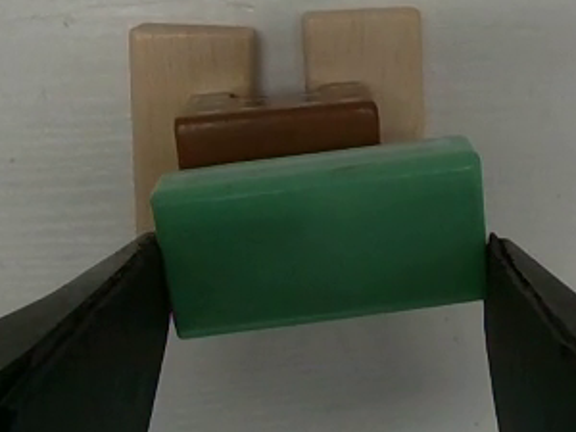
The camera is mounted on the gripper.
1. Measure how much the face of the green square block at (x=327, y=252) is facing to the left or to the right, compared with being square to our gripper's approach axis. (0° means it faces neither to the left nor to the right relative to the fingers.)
To the right by 6°.
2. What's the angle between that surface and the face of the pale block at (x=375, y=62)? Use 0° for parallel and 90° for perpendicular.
1°.
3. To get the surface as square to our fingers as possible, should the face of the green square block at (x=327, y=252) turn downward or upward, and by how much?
Turn it downward by 38°.
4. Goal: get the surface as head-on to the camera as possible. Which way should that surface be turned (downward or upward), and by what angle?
Turn it upward by 19°.
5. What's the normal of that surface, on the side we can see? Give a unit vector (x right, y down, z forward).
x=-0.02, y=0.29, z=-0.96
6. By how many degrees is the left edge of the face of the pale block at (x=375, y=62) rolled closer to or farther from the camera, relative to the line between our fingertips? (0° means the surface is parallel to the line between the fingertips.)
Closer to the camera by 4°.
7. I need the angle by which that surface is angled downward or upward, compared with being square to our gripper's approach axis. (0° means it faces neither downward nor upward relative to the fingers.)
Upward by 37°.
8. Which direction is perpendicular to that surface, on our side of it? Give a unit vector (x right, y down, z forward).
x=-0.03, y=0.30, z=-0.95
